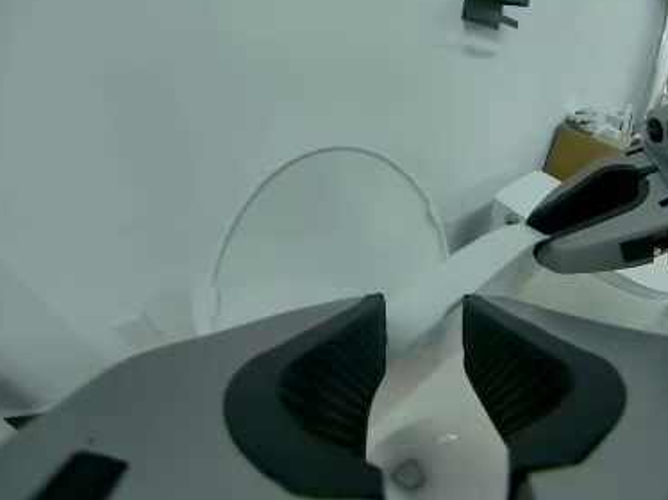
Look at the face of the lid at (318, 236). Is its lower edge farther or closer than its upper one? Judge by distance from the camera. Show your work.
Normal (right, down, forward): x=0.41, y=0.46, z=-0.79
Result: farther
